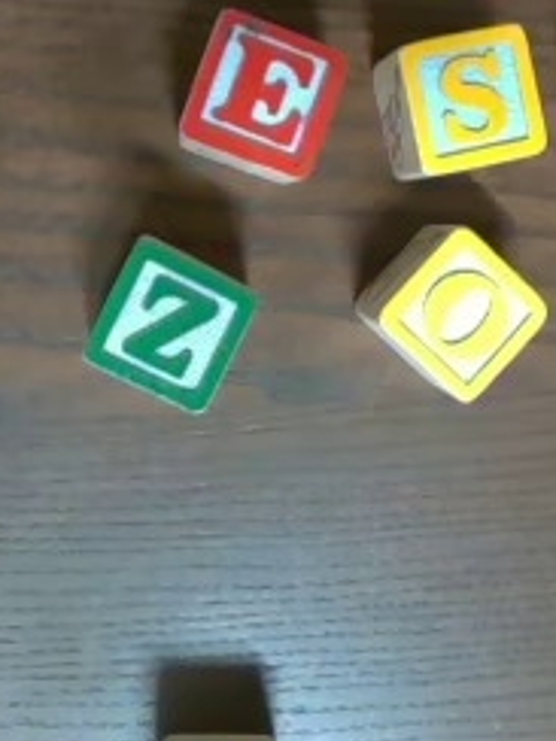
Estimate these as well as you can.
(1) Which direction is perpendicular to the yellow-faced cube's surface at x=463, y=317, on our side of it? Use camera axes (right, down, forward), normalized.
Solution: [0.11, 0.15, -0.98]
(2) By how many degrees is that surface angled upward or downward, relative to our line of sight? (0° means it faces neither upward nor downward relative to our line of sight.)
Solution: Down by 6 degrees
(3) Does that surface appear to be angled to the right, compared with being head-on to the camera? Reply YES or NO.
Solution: YES
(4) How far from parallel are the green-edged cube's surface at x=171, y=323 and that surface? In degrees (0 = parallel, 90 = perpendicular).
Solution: 1 degree
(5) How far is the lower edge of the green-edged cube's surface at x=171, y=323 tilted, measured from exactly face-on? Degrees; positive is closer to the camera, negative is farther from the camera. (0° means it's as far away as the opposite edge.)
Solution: -5
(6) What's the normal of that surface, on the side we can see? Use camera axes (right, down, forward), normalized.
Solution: [0.11, 0.14, -0.98]
